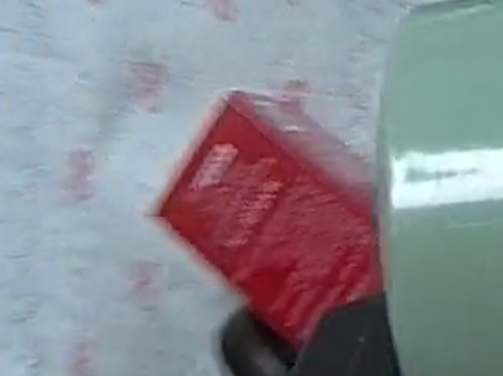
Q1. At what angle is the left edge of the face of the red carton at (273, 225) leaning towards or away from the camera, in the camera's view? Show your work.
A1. Normal (right, down, forward): x=-0.44, y=0.06, z=-0.89
Result: 25° away.

